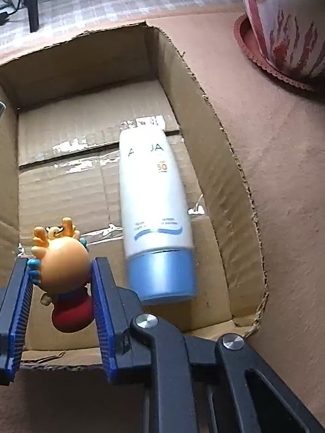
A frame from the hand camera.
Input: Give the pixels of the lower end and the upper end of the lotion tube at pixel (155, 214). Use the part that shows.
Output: (168, 302) and (136, 126)
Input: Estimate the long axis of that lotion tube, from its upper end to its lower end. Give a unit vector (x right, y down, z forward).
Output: [0.18, 0.88, -0.44]
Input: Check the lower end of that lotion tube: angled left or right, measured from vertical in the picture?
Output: Right
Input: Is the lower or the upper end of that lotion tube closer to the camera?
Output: The lower end
